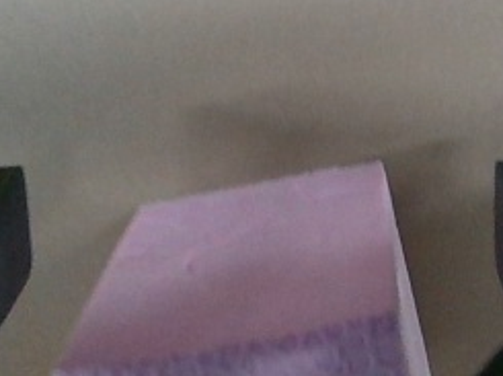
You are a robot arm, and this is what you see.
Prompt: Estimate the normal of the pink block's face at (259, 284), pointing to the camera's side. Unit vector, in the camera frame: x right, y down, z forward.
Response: (-0.17, -0.91, -0.37)

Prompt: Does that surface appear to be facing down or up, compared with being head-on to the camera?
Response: Up

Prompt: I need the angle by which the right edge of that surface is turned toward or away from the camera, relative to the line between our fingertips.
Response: 8° toward the camera

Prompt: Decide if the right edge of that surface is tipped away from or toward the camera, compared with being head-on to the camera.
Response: Toward the camera

